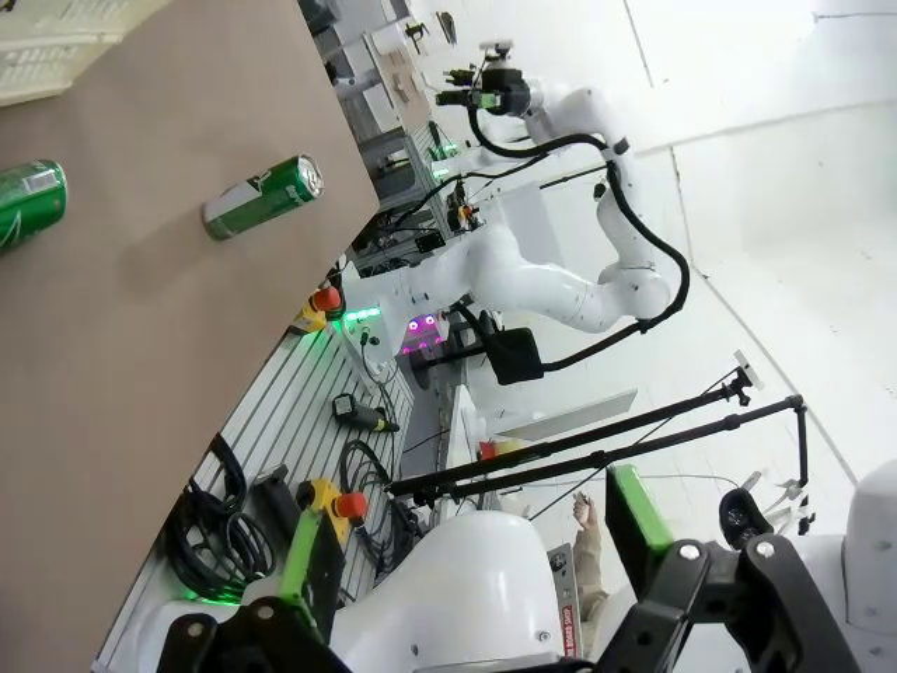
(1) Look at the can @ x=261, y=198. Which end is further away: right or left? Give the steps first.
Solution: Ends: right x=318, y=171; left x=205, y=227
Axis, left to right (right, down, forward): (0.93, -0.27, -0.26)
Result: the left end
